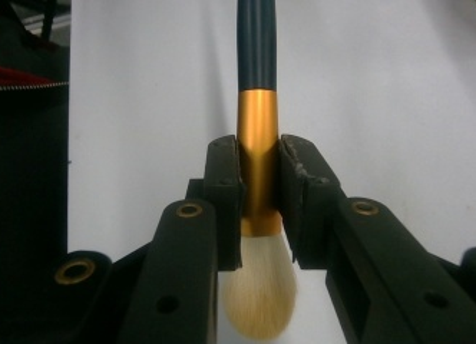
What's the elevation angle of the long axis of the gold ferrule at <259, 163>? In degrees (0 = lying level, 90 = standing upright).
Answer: 29°
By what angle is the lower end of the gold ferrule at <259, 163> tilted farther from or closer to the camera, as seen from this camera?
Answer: Farther by 6°
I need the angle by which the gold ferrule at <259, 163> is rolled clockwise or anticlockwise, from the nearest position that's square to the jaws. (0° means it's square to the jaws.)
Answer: Anticlockwise by 2°
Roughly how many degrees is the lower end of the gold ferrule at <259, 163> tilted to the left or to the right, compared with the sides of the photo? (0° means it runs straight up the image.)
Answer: Right by 1°
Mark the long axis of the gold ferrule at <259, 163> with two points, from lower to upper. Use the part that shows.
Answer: <261, 235> and <258, 89>
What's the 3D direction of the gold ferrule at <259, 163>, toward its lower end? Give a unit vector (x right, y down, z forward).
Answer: (0.03, 0.99, 0.13)
